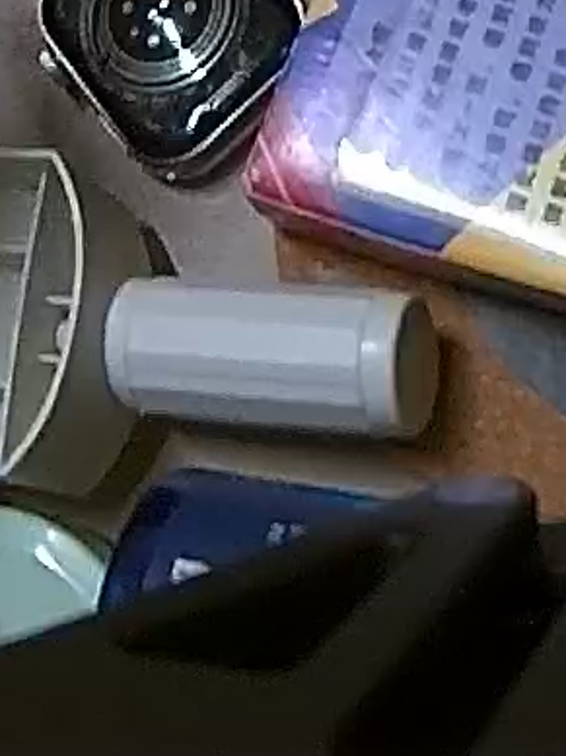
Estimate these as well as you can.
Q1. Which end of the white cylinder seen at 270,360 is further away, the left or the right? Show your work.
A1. Ends: right 438,366; left 104,351
Axis, left to right (right, down, forward): [0.92, 0.02, -0.40]
Result: the left end

